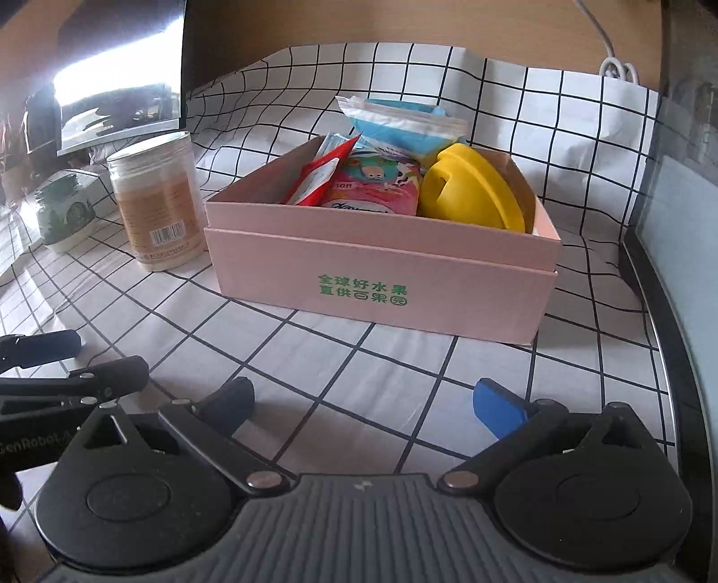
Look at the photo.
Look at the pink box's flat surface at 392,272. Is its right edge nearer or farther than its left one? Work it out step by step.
Normal (right, down, forward): (-0.24, 0.55, -0.80)
Result: nearer

